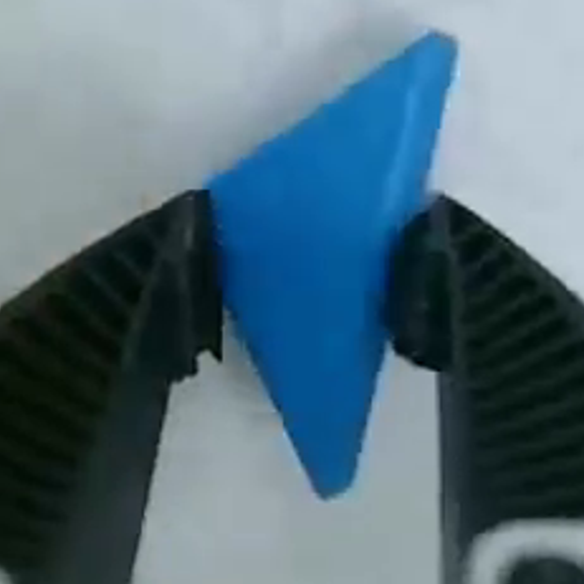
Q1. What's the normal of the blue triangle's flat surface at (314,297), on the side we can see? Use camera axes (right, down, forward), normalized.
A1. x=-0.24, y=0.30, z=-0.92

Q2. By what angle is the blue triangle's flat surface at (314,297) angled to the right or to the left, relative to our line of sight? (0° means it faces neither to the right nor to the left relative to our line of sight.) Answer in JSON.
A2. {"direction": "left", "degrees": 13}

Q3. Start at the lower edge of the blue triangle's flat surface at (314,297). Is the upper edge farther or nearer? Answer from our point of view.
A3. Nearer

